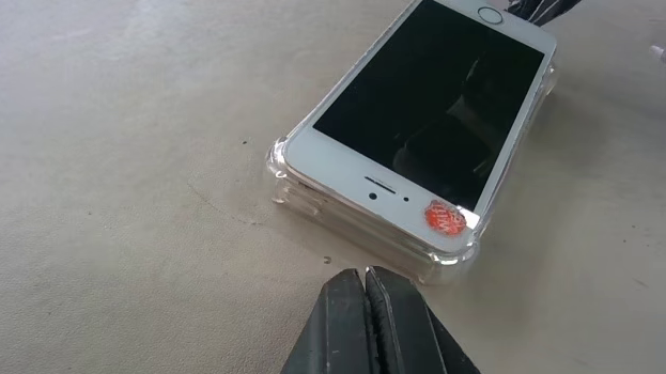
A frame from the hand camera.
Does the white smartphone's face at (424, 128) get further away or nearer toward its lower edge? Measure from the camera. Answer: nearer
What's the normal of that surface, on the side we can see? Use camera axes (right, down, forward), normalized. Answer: [0.16, -0.59, -0.79]
